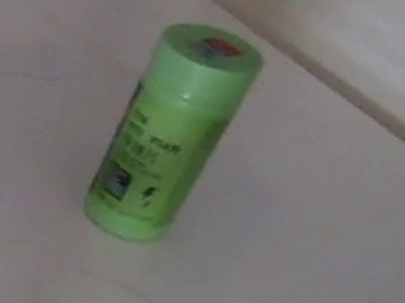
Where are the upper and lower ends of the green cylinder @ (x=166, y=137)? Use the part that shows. (x=223, y=30) and (x=114, y=234)
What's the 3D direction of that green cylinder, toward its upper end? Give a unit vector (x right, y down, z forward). x=0.40, y=-0.80, z=-0.45
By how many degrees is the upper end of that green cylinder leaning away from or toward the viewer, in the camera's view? 27 degrees toward the viewer
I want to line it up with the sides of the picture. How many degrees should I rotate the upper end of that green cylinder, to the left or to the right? turn it 28 degrees to the left
